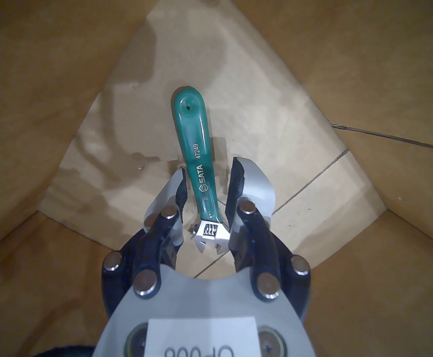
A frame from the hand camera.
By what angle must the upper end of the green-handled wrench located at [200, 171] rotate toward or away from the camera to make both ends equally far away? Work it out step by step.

Ends: upper [183, 88]; lower [216, 254]
Axis, lower to upper (right, down, forward): x=-0.14, y=-0.88, z=-0.45
Result: Turn it away from the camera by 30°

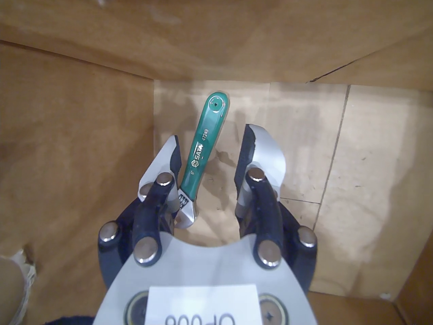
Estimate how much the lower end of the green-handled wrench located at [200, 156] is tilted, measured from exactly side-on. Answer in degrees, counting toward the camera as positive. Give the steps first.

Ends: lower [177, 227]; upper [219, 91]
Axis, upper to lower (right, down, forward): x=-0.30, y=0.88, z=0.36
Result: -25

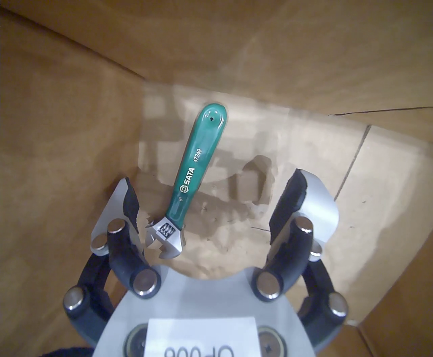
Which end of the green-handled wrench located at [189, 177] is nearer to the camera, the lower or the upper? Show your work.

Ends: upper [218, 103]; lower [157, 256]
Axis, lower to upper (right, down, forward): x=0.39, y=-0.86, z=-0.31
Result: Upper

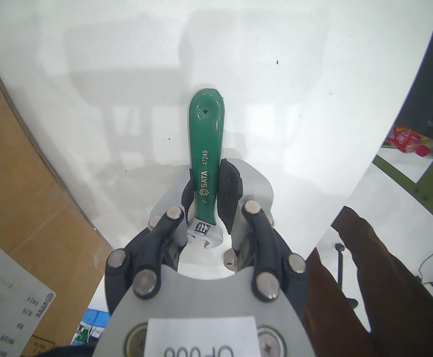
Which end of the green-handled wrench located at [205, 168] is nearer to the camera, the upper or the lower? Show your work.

Ends: upper [206, 88]; lower [203, 247]
Axis, lower to upper (right, down, forward): x=0.05, y=-0.82, z=-0.57
Result: Upper

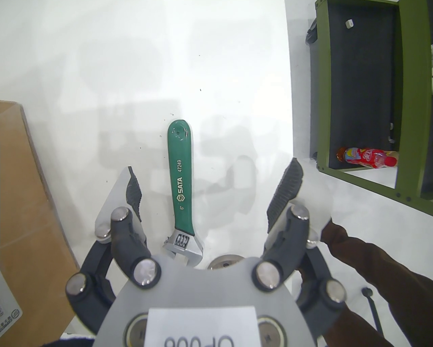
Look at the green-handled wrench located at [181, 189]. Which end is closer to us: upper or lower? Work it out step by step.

Ends: lower [182, 268]; upper [179, 120]
Axis, upper to lower (right, down, forward): x=-0.03, y=0.96, z=0.29
Result: Upper

